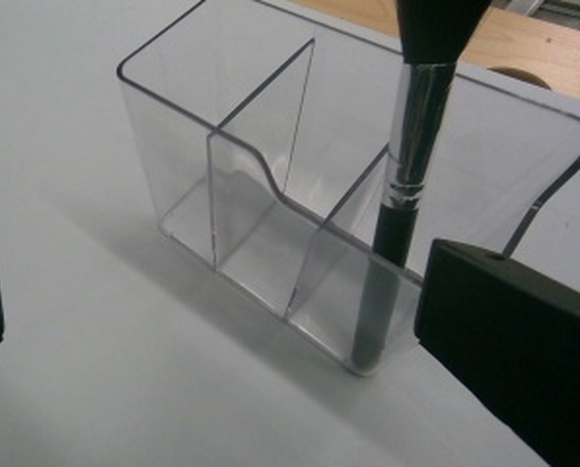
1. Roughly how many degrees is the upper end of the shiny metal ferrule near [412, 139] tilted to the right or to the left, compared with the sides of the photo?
Right by 12°.
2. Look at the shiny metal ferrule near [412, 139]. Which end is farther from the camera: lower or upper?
Lower.
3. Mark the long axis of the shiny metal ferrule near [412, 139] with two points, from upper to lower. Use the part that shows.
[428, 63] and [398, 209]
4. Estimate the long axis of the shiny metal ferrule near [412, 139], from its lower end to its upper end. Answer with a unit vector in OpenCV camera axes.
[0.07, -0.88, -0.47]
